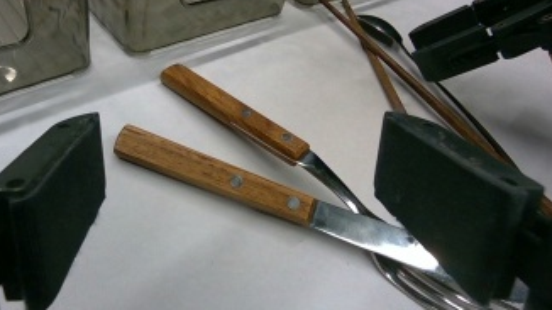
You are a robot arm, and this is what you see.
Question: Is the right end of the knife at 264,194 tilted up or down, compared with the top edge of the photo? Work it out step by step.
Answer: Ends: right 441,262; left 117,137
Result: Down

